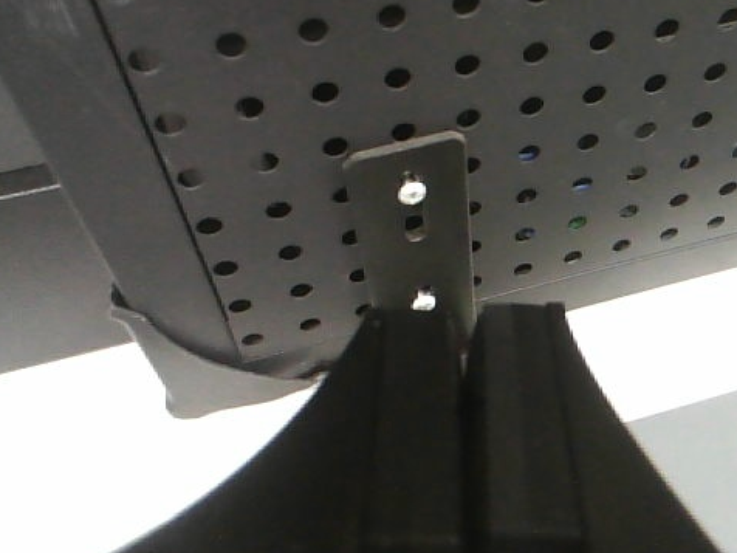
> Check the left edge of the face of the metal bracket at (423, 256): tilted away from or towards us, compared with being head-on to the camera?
towards
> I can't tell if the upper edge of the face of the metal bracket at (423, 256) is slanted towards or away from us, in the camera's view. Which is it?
towards
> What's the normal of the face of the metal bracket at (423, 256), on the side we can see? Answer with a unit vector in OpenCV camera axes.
[0.18, 0.76, -0.62]
